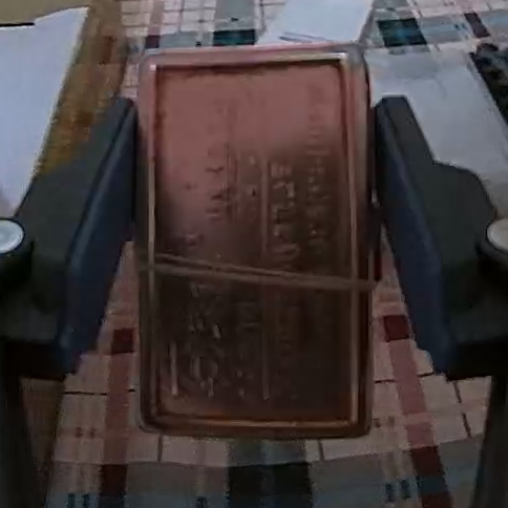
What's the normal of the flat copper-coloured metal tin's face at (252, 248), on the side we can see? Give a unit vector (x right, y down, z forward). [-0.09, 0.00, -1.00]
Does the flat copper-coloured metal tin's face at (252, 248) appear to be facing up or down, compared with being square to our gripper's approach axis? up
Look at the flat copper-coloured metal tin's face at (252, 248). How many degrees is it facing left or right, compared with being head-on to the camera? left by 5 deg
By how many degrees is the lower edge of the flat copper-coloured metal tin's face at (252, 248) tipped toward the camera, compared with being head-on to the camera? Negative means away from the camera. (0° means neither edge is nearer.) 0
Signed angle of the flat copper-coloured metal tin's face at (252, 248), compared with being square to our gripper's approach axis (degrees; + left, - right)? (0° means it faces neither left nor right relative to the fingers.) 8
